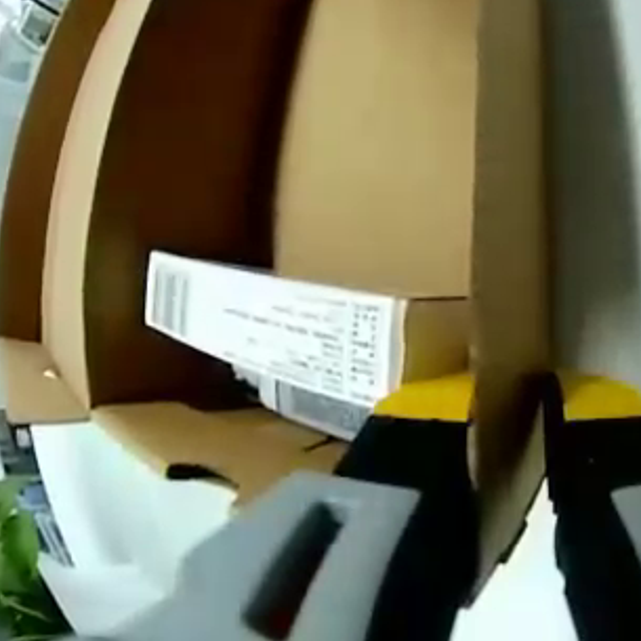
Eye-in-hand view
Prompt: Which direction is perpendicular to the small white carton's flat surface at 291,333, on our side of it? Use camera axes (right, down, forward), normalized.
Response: (-0.61, 0.04, -0.79)

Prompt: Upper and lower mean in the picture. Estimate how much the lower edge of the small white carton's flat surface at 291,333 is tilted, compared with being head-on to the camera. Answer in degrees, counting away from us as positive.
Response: 4

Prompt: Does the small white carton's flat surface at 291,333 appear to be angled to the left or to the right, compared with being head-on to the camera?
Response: To the left

